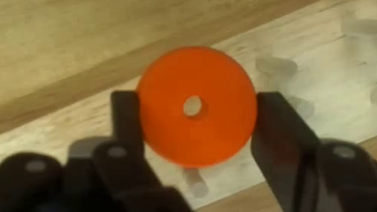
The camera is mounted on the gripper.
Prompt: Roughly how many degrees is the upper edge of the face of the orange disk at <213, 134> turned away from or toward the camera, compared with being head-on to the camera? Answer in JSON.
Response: {"direction": "toward", "degrees": 4}

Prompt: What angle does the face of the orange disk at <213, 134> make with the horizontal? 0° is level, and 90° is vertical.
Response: 8°

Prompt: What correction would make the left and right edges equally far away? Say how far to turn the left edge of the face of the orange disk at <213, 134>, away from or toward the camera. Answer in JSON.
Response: {"turn": "away", "degrees": 7}

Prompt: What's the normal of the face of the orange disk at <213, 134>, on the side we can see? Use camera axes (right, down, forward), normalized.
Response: x=0.09, y=0.03, z=-1.00

